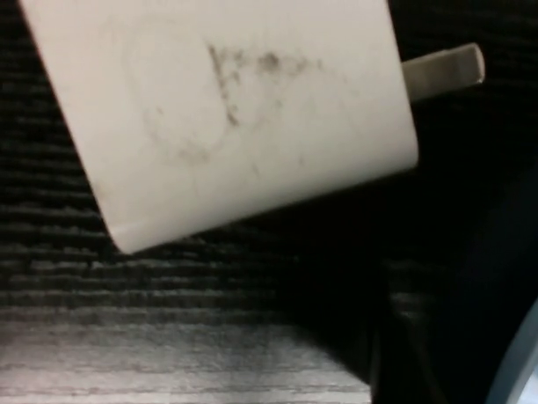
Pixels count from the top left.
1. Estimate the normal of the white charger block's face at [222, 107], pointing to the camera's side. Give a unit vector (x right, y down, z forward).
(0.10, 0.13, -0.99)
